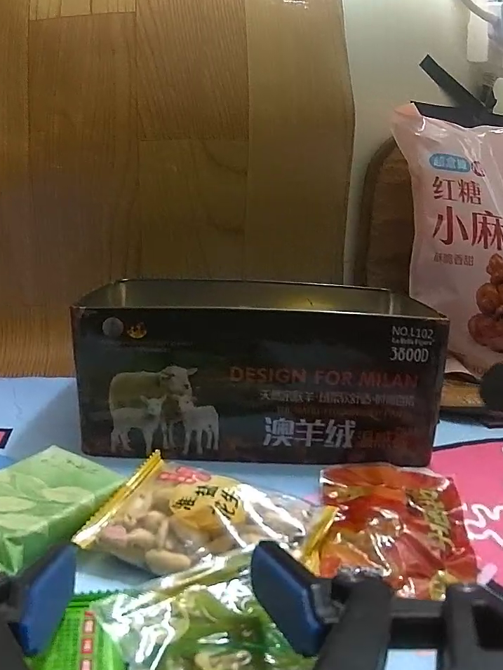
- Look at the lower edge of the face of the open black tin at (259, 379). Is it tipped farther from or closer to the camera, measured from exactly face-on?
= farther
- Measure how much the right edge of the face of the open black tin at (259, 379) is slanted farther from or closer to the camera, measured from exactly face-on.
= 2° farther
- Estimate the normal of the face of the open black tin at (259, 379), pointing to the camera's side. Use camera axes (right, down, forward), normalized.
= x=0.03, y=0.22, z=-0.98
